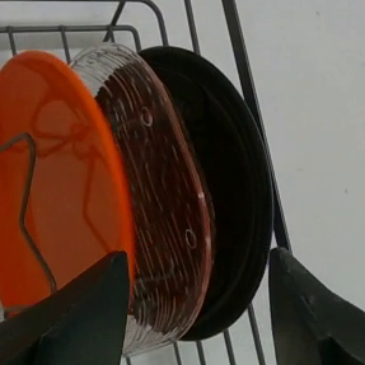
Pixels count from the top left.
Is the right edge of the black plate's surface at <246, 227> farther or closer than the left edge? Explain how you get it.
Normal (right, down, forward): x=-0.55, y=0.02, z=-0.83
Result: Closer
